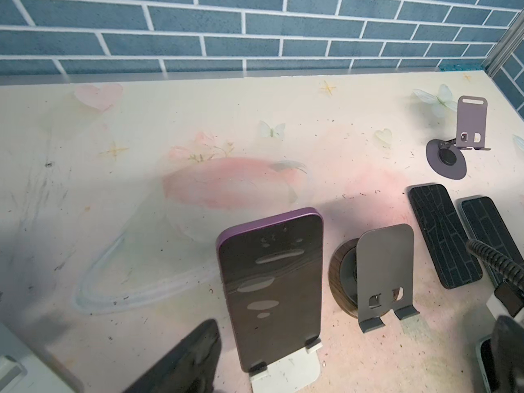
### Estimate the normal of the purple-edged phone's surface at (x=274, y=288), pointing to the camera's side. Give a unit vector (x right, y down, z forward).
(0.22, 0.54, -0.81)

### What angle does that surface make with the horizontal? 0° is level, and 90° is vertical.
61 deg

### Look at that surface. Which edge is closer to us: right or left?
left

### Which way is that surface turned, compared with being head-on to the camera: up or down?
down

